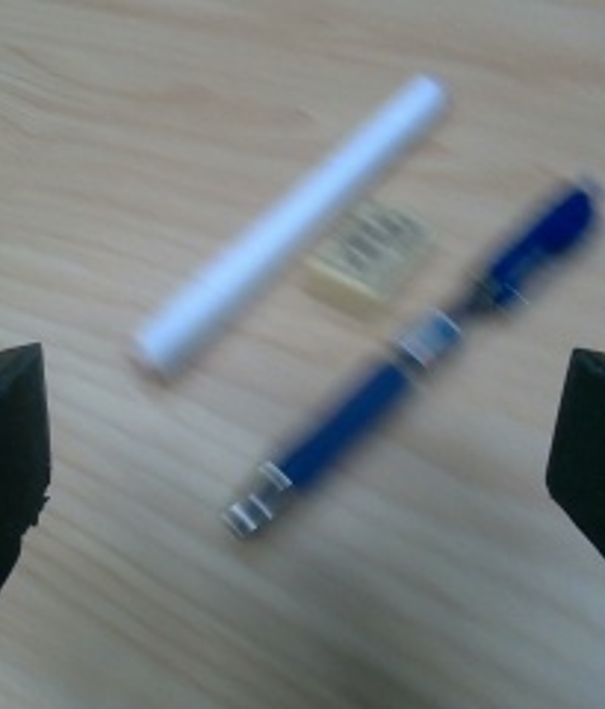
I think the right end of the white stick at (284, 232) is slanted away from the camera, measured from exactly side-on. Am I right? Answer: Yes
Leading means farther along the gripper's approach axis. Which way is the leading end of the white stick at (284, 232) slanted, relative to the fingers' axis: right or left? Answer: Right
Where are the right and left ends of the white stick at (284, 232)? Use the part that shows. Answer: (442, 85) and (141, 366)
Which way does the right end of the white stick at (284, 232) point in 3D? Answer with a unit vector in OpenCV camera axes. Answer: (0.61, -0.65, 0.45)
